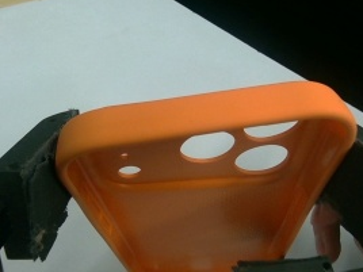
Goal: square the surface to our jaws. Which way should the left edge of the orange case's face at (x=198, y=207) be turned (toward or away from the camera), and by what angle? turn it 4 deg away from the camera
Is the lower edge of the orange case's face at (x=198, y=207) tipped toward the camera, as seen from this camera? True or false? false
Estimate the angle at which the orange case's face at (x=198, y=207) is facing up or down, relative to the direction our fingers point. 21 deg down
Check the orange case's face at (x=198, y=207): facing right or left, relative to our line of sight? right
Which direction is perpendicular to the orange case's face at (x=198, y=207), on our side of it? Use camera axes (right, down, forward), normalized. [0.10, 0.69, -0.72]
